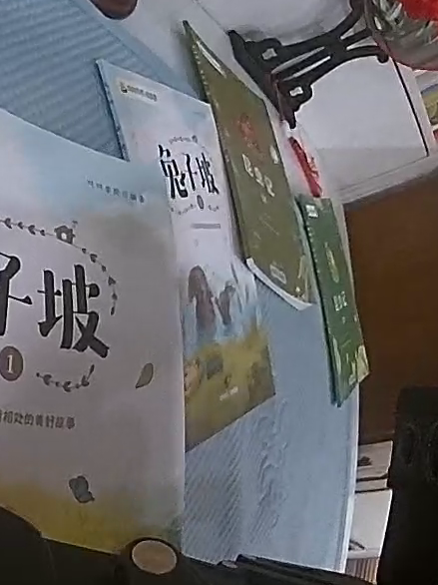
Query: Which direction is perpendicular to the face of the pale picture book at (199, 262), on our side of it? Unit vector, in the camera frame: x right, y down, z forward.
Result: (0.90, -0.18, -0.40)
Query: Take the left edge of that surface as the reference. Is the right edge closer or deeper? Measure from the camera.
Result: Deeper
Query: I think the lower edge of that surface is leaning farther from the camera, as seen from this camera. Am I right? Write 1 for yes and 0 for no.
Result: 0
